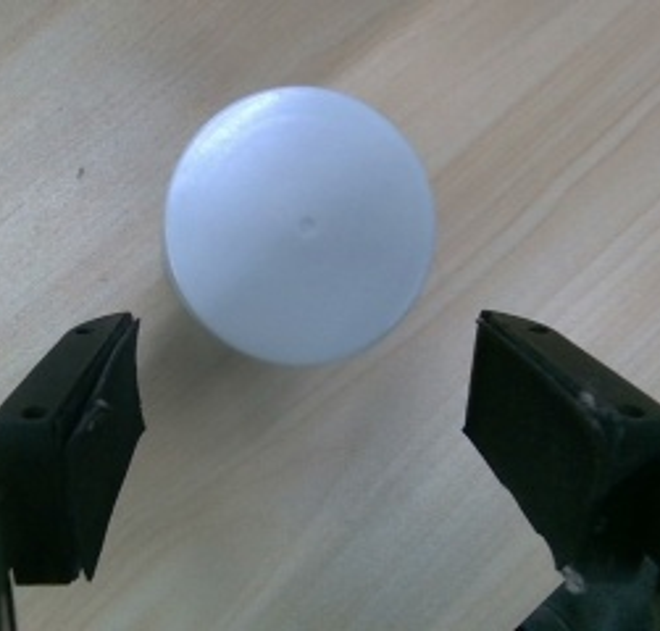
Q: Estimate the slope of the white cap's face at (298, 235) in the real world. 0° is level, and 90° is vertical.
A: 2°
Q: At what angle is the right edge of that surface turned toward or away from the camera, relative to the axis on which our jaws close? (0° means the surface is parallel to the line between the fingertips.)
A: 9° away
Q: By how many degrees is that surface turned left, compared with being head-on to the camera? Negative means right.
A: -13
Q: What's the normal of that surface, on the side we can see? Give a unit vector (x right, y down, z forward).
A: x=0.28, y=0.09, z=-0.96
